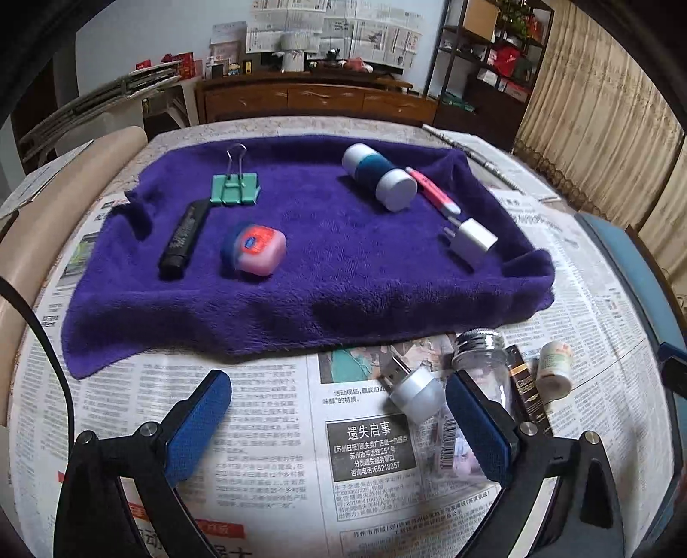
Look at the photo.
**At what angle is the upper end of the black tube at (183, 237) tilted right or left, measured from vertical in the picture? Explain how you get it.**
Ends: upper (204, 196); lower (166, 280)
Result: Right by 24 degrees

